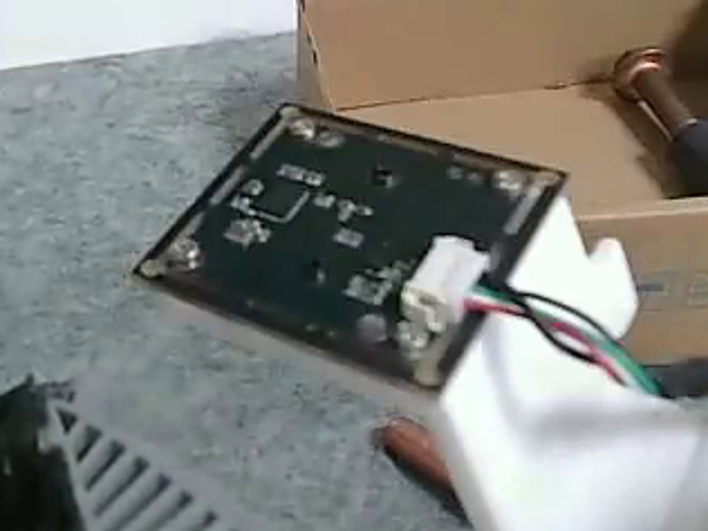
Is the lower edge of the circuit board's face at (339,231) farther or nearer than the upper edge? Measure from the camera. Nearer.
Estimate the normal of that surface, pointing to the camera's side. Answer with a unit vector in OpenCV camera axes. [-0.06, -0.70, -0.71]
